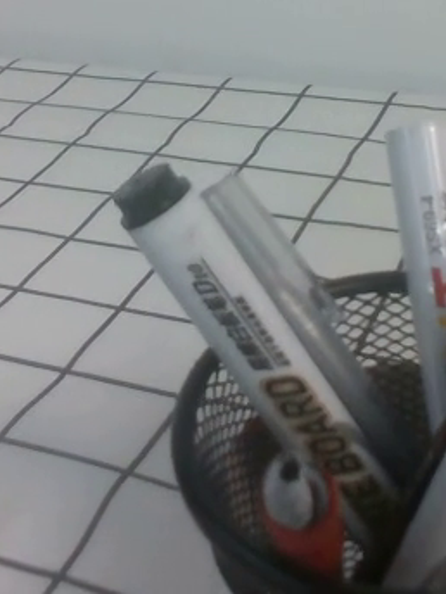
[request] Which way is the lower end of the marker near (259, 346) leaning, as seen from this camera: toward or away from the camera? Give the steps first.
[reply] Ends: lower (391, 528); upper (135, 175)
Axis, upper to lower (right, down, forward): (0.56, 0.76, 0.33)
Result: away
